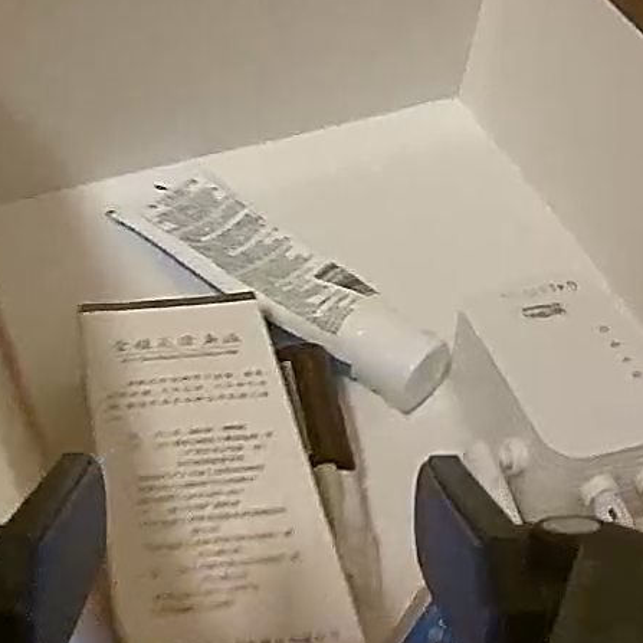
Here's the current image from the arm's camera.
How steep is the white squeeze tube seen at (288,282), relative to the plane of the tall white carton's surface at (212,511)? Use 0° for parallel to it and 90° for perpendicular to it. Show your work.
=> Ends: right (436,392); left (140,170)
Axis, left to right (right, down, forward): x=0.68, y=0.52, z=-0.51
Other normal: x=0.09, y=-0.77, z=-0.63
Result: 1°.
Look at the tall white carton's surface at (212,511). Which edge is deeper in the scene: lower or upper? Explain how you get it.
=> Normal (right, down, forward): x=0.09, y=-0.77, z=-0.63
Result: The upper edge.
